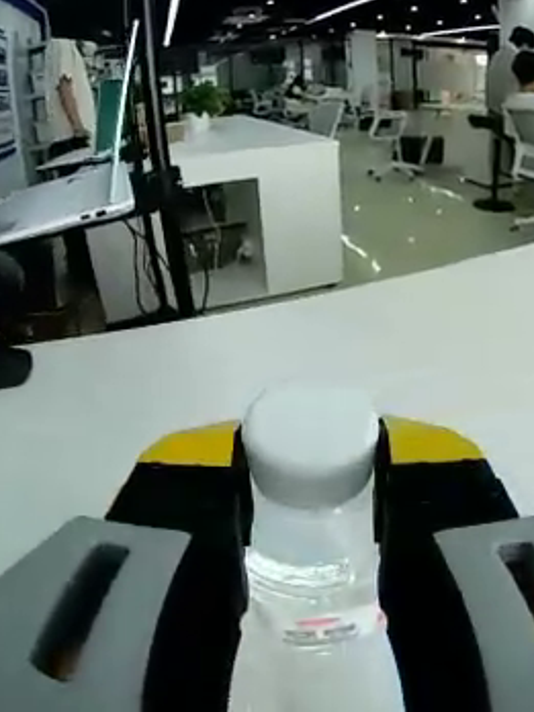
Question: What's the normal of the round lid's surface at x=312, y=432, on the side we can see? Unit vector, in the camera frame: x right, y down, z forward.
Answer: x=-0.02, y=-0.71, z=-0.71

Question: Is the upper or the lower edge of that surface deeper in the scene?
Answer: upper

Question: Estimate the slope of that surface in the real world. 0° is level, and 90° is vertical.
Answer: 10°

